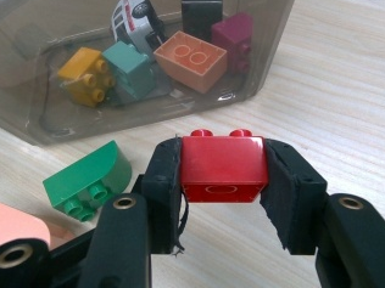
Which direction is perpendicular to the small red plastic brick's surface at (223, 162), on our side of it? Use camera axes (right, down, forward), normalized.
x=-0.05, y=-0.39, z=-0.92
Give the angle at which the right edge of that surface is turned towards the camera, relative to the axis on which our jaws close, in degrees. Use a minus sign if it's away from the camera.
2
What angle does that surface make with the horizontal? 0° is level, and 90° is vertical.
6°.
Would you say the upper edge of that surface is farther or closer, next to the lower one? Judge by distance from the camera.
Farther.
